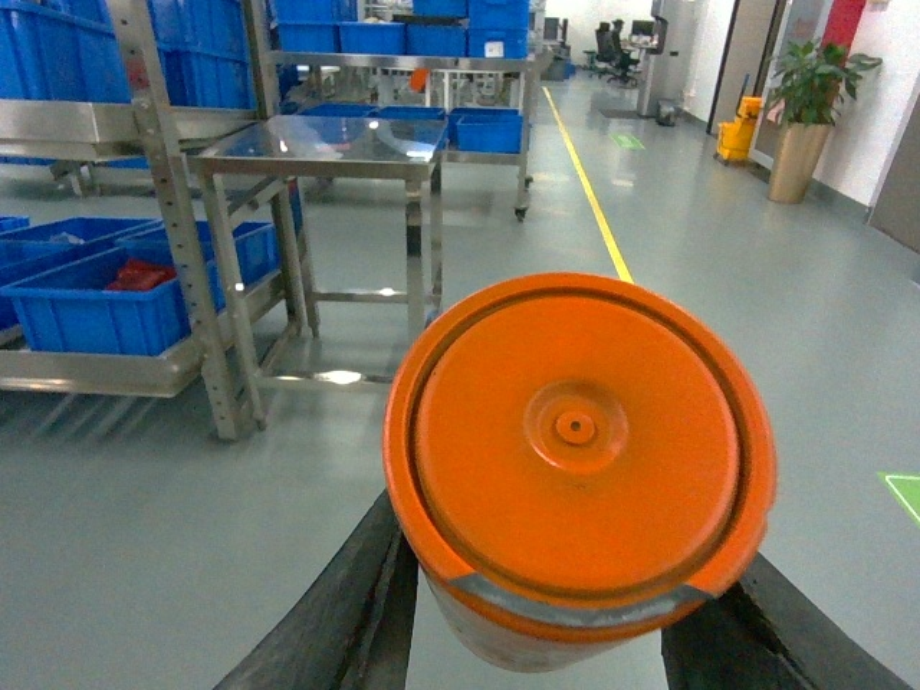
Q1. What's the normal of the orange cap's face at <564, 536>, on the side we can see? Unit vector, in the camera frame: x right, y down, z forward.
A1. x=-0.03, y=-0.30, z=-0.95

